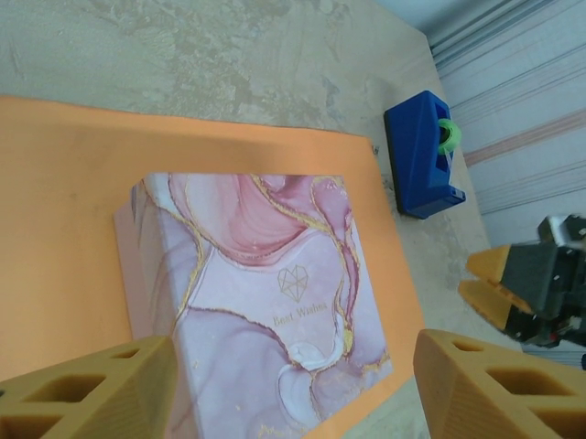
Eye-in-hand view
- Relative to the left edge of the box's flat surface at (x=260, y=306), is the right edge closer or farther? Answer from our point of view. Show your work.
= Normal (right, down, forward): x=0.66, y=-0.25, z=-0.70
Result: farther
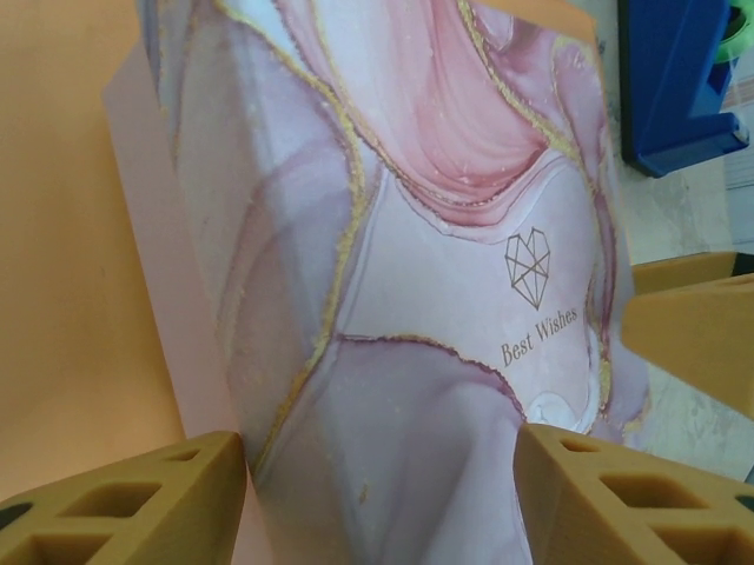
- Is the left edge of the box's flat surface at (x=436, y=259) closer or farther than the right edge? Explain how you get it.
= Normal (right, down, forward): x=0.65, y=-0.11, z=-0.76
Result: closer
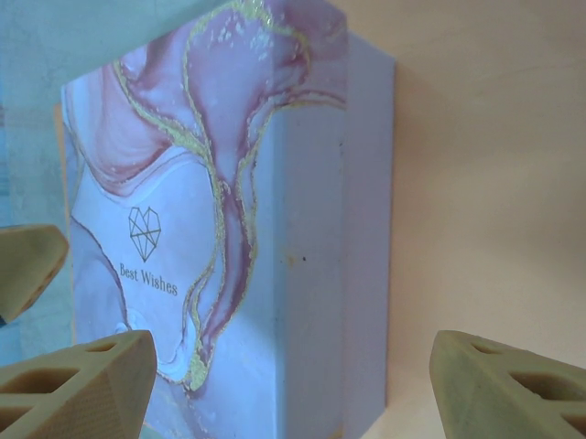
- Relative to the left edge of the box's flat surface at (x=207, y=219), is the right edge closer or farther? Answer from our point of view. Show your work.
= Normal (right, down, forward): x=-0.65, y=0.08, z=-0.76
Result: closer
